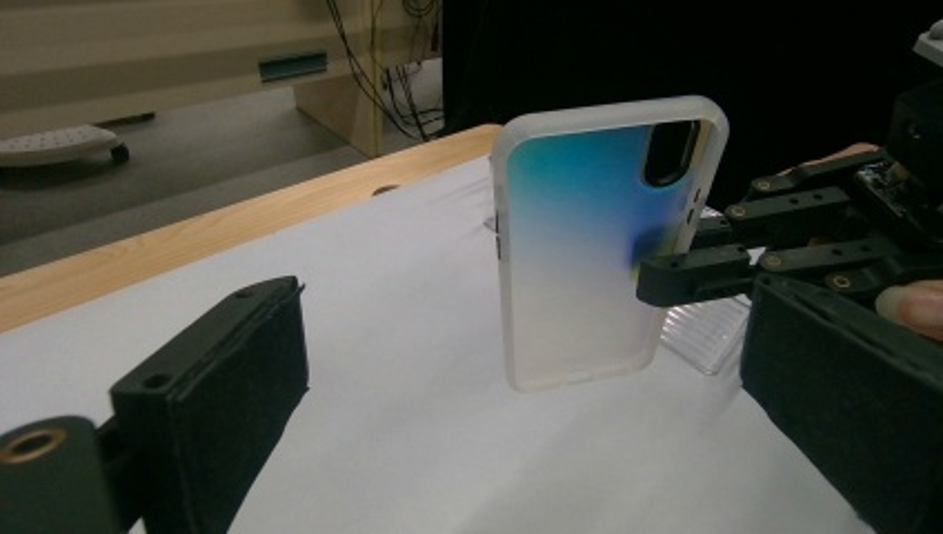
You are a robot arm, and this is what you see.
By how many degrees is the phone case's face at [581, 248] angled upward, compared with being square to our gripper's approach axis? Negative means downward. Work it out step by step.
Normal (right, down, forward): [0.18, 0.66, -0.73]
Fingers: [0.00, -0.30, 0.95]
Result: -24
